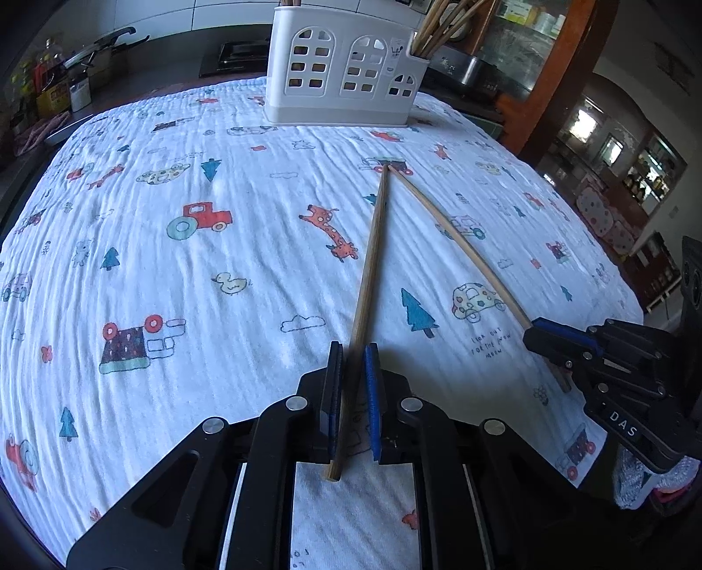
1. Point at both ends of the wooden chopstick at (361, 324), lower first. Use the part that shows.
(333, 481) and (386, 165)
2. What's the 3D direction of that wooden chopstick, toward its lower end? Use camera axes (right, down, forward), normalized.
(-0.17, 0.80, -0.58)
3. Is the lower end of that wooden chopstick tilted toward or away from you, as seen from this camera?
toward
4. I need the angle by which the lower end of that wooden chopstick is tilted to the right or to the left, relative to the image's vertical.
left by 10 degrees
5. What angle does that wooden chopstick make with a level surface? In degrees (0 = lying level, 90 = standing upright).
1 degree
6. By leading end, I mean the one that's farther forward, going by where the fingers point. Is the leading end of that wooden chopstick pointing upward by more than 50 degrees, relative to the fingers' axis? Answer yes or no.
no
